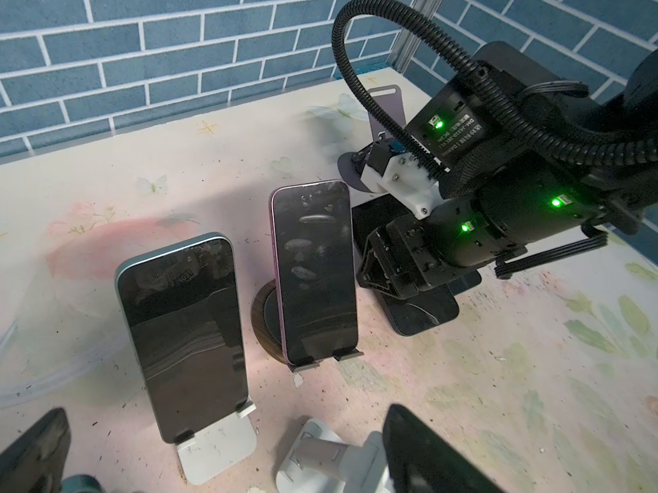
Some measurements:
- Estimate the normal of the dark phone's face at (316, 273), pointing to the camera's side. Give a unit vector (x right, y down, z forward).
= (0.48, 0.18, -0.86)
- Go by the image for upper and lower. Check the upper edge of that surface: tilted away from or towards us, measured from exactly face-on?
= towards us
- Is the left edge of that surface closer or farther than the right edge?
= closer
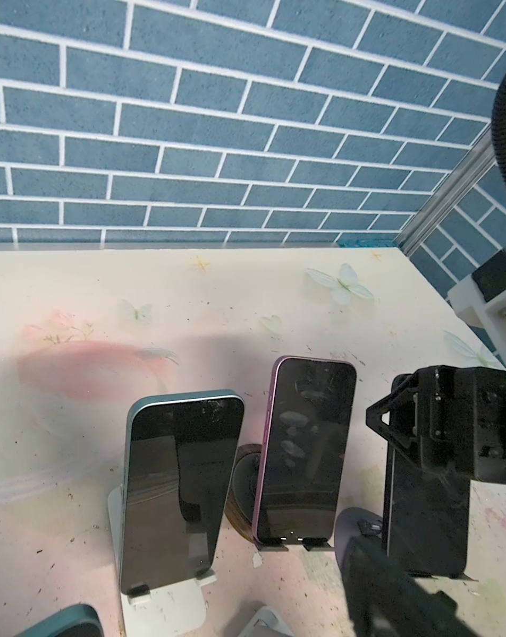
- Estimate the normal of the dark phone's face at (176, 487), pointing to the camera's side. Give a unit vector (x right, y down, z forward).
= (0.52, 0.36, -0.78)
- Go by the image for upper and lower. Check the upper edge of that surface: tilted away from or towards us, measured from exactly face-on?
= towards us
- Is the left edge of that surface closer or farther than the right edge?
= closer
